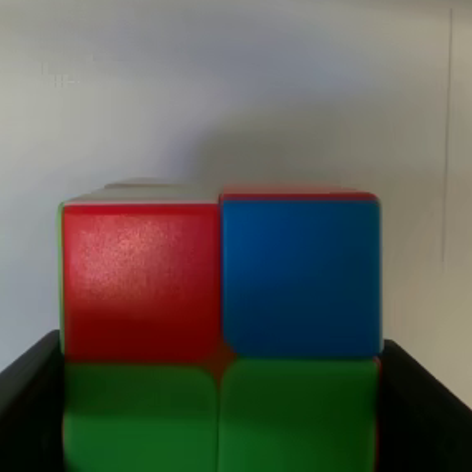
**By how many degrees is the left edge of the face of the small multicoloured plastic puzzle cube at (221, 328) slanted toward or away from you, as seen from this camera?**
2° away from me

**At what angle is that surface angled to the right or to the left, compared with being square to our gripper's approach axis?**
3° to the right

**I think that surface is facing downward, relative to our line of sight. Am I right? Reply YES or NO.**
YES

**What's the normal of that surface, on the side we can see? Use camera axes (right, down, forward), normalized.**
[-0.01, 0.10, -0.99]

